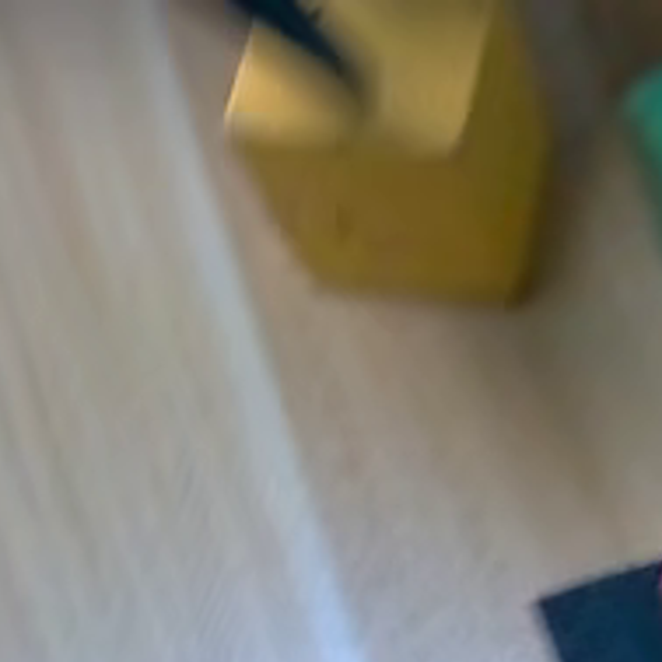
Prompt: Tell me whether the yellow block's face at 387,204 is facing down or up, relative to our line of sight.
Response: down

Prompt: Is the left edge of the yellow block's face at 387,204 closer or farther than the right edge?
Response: farther

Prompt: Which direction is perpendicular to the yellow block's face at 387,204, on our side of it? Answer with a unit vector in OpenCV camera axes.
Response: x=-0.27, y=0.76, z=-0.59

